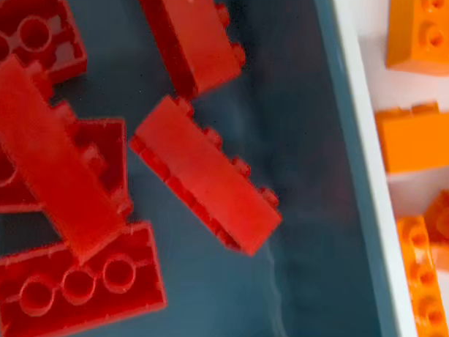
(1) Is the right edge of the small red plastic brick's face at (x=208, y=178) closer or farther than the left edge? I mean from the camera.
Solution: Farther.
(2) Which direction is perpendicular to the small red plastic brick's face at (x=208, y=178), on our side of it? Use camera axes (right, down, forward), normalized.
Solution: x=0.25, y=-0.06, z=-0.97
